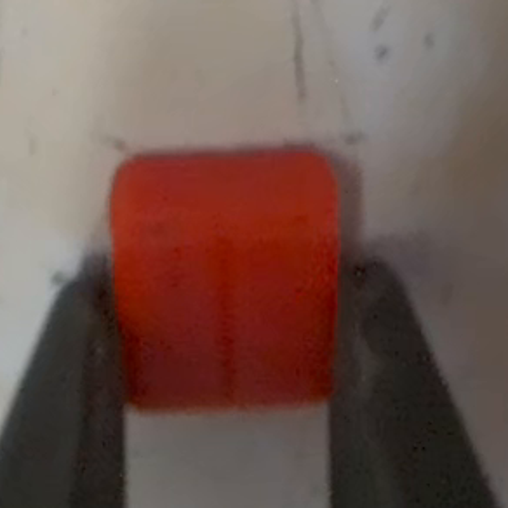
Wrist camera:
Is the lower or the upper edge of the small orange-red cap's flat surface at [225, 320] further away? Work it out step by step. Normal (right, down, forward): [0.05, 0.67, -0.74]
Result: lower
